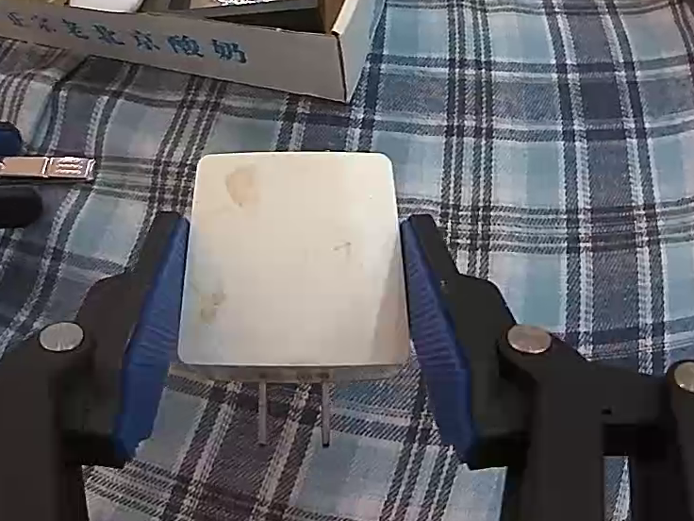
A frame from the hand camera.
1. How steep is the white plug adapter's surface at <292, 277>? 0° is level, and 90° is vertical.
8°
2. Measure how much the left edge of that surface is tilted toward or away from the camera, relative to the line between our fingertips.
away by 2°
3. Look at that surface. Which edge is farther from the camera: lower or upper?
upper
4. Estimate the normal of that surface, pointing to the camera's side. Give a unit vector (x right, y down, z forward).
[0.05, -0.31, -0.95]
